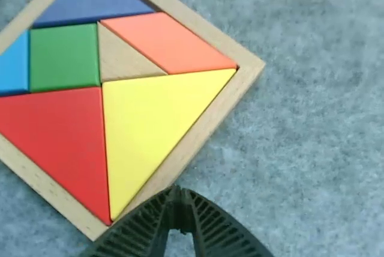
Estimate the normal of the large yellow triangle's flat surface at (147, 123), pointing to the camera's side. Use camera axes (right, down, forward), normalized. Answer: (-0.01, -0.22, -0.98)
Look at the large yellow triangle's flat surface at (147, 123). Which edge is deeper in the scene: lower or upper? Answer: the upper edge
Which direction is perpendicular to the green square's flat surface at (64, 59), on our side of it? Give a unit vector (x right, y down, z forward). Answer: (-0.03, -0.22, -0.97)
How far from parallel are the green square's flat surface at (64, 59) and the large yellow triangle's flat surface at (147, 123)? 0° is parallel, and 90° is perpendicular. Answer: 1 deg
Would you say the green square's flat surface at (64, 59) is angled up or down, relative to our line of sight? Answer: up
